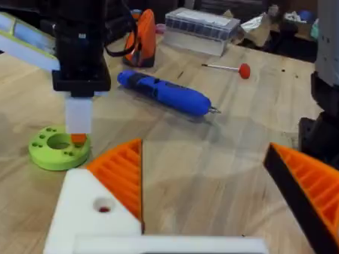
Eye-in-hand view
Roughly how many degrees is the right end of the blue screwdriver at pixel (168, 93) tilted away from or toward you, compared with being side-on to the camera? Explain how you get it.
Ends: right (219, 113); left (118, 74)
Axis, left to right (right, down, forward): (0.86, 0.38, -0.35)
Result: 24 degrees toward.
